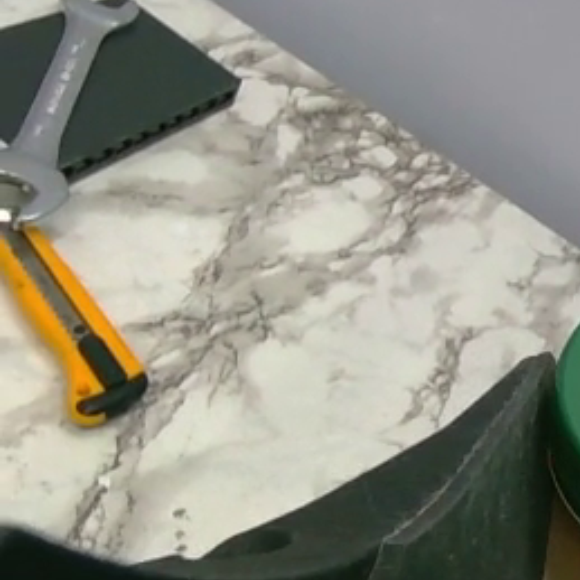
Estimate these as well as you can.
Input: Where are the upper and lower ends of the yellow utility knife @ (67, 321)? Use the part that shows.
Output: (7, 225) and (124, 411)
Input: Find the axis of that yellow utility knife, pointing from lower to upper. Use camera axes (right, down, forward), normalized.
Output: [-0.48, -0.73, 0.49]
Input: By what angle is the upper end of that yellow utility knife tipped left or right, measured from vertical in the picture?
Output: 32 degrees left
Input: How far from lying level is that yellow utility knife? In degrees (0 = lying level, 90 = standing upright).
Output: 2 degrees
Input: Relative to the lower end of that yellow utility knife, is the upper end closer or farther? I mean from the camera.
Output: farther
